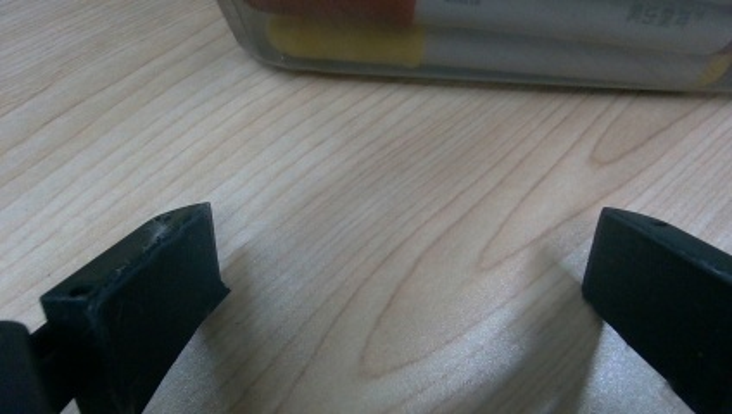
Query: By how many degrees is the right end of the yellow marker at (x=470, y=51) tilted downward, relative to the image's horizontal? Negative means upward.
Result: 5
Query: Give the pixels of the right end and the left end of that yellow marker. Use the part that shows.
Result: (x=727, y=72) and (x=268, y=35)
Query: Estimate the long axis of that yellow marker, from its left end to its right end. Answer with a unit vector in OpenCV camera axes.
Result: [1.00, 0.08, 0.01]
